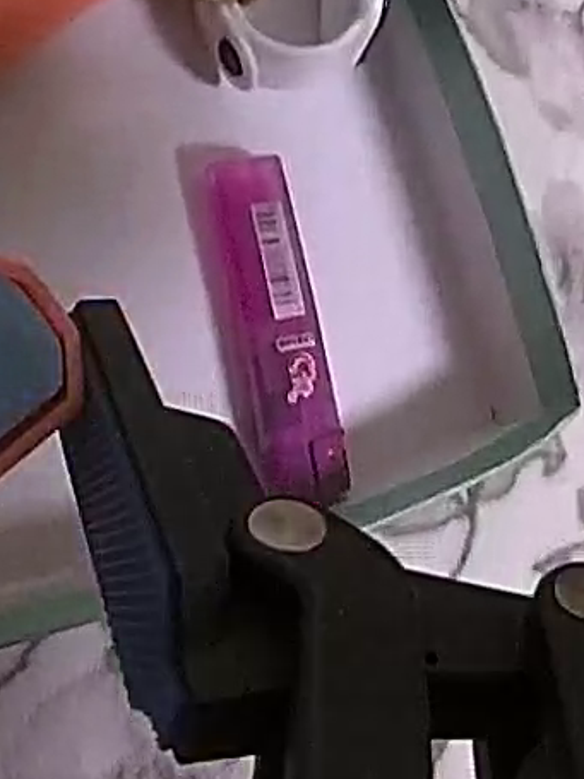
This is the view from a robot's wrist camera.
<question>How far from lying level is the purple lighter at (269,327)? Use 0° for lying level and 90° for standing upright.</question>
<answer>0 deg</answer>
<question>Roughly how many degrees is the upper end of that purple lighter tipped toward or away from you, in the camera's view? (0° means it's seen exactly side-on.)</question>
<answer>6 deg away</answer>
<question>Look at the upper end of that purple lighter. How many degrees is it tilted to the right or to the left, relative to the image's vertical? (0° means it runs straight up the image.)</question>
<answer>12 deg left</answer>
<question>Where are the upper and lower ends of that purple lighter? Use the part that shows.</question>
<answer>(227,142) and (303,513)</answer>
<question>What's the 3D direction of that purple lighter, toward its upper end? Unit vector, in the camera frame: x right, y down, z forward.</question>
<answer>x=-0.21, y=-0.98, z=0.04</answer>
